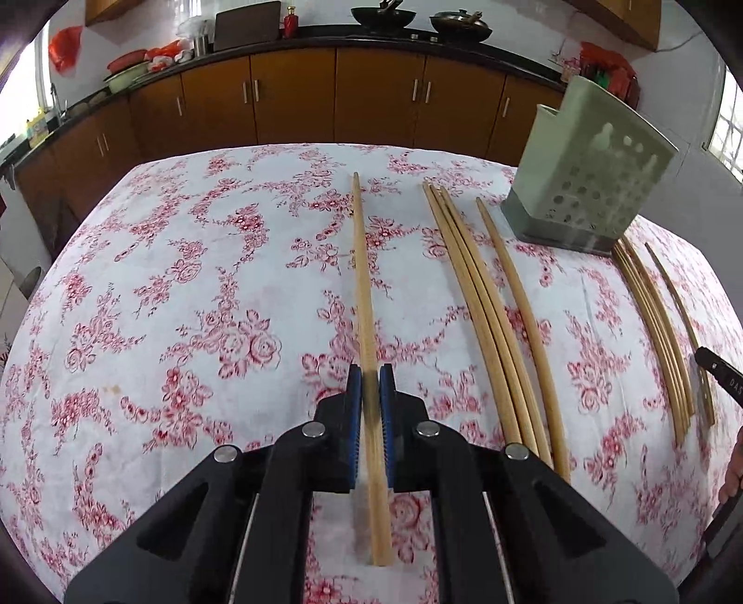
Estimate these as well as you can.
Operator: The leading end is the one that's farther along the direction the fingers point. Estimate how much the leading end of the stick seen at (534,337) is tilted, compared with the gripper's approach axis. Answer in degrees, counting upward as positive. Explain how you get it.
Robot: Ends: upper (476,198); lower (564,483)
Axis, lower to upper (right, down, forward): x=-0.01, y=-0.80, z=0.60
Fingers: x=-0.01, y=-0.26, z=0.96
Result: 38
